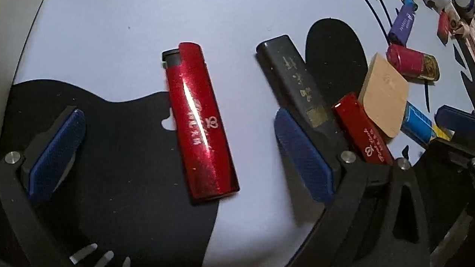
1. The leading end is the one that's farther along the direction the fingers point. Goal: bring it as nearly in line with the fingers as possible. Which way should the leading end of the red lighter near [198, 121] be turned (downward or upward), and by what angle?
turn it 40 degrees down
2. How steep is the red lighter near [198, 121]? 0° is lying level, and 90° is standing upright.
1 degree
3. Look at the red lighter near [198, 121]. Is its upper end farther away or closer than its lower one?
farther away
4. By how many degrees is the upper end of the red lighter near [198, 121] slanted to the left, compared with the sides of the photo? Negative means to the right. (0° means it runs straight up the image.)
12
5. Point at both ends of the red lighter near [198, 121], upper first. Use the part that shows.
[180, 43] and [215, 198]
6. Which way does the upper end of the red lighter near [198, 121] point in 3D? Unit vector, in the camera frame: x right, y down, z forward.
x=-0.27, y=-0.95, z=0.15
